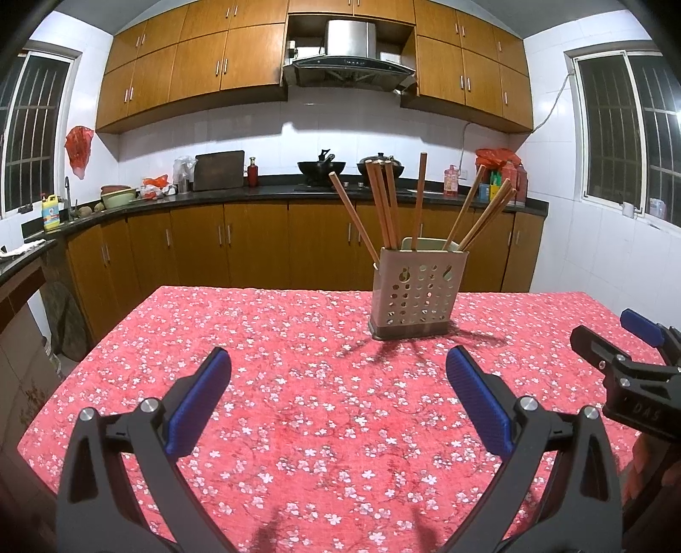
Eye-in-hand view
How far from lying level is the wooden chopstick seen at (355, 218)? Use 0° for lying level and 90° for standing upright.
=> 54°
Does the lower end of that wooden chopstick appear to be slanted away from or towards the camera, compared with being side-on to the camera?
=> away from the camera
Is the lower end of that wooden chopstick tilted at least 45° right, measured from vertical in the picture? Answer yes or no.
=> no
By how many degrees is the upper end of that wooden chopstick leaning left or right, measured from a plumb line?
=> left by 28°
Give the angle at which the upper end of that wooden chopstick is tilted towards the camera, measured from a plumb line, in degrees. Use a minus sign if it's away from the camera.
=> 27
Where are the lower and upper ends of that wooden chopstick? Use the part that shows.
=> (379, 265) and (330, 172)
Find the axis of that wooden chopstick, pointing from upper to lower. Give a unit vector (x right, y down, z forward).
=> x=0.43, y=0.62, z=0.66
